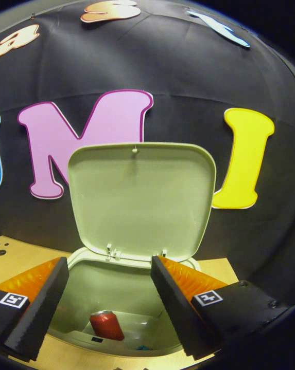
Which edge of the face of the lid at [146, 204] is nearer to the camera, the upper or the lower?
upper
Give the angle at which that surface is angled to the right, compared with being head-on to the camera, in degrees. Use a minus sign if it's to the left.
-6
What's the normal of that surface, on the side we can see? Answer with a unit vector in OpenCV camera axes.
[-0.09, 0.29, -0.95]
